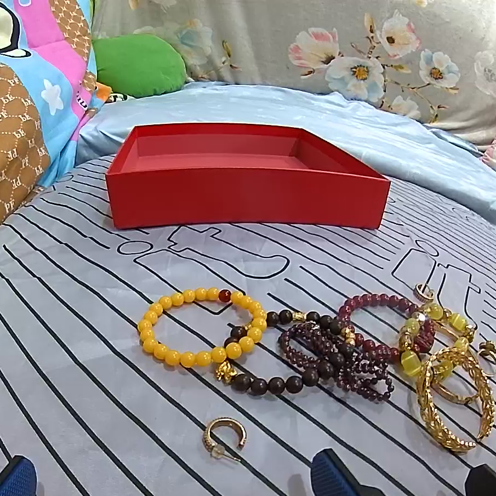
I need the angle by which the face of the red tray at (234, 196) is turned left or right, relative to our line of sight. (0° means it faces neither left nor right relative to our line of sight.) 10 deg right.
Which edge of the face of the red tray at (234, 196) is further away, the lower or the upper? The lower edge.
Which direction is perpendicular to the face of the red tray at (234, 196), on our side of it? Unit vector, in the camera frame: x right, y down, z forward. x=0.18, y=0.52, z=-0.84
